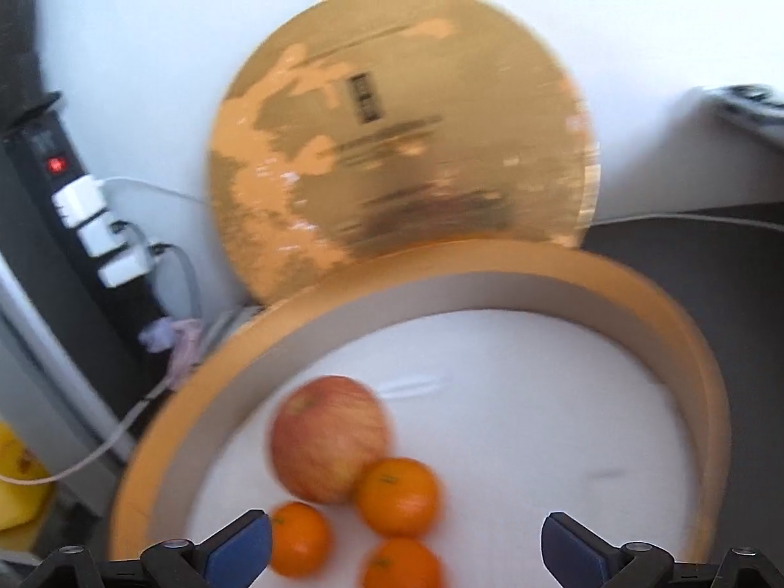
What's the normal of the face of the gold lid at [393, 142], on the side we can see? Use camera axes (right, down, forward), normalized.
x=-0.20, y=0.18, z=-0.96

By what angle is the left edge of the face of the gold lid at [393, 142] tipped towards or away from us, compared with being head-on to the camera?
away by 12 degrees

